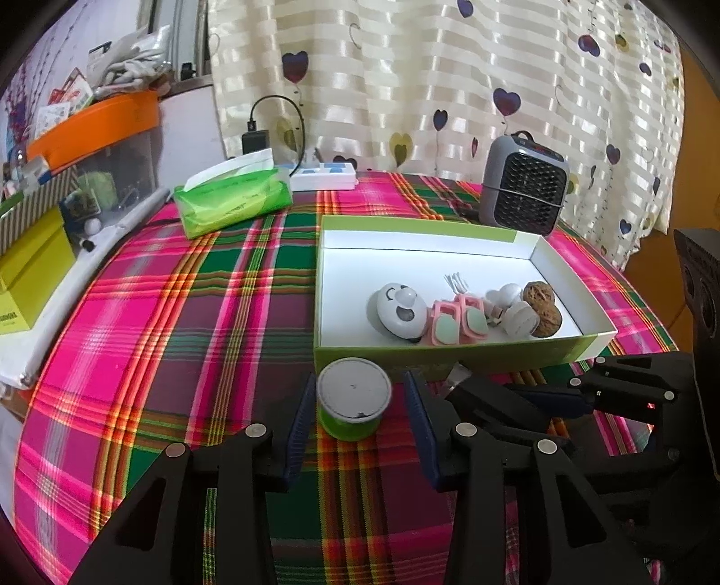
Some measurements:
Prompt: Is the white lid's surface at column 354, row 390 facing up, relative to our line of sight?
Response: Yes.

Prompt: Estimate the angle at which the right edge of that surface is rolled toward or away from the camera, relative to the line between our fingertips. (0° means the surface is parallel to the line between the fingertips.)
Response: 2 deg away.

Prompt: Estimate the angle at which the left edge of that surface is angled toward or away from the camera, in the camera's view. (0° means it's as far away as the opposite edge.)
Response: 2 deg toward.

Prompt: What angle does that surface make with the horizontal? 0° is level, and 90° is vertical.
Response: 3 deg.

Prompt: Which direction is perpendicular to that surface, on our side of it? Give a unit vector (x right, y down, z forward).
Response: (0.05, -0.72, -0.69)

